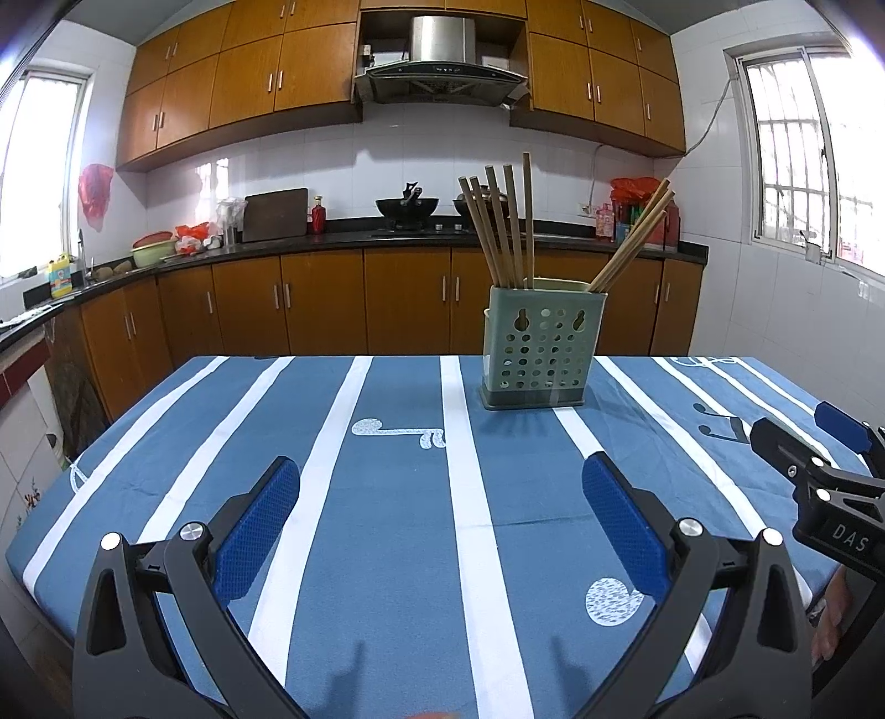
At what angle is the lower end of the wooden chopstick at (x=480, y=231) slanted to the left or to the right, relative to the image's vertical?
18 degrees to the right
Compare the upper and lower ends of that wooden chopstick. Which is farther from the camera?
the lower end
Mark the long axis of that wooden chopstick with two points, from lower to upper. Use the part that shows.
(x=498, y=286) and (x=461, y=176)
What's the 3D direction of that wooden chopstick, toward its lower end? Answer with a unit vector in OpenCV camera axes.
x=0.34, y=0.66, z=0.67
